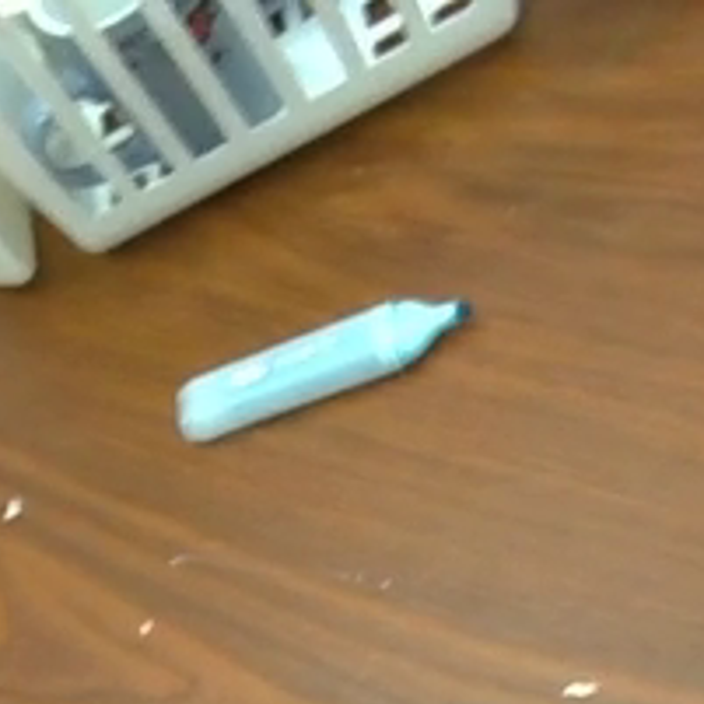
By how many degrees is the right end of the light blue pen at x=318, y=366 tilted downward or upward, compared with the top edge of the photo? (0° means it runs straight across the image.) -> Upward by 21 degrees
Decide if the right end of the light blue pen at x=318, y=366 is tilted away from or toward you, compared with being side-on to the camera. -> Toward me
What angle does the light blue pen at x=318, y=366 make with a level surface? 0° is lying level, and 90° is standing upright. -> 1 degree
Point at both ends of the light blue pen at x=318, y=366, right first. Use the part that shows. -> x=468, y=310 and x=176, y=420
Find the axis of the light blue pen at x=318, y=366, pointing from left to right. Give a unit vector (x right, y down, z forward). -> x=0.93, y=-0.31, z=-0.20
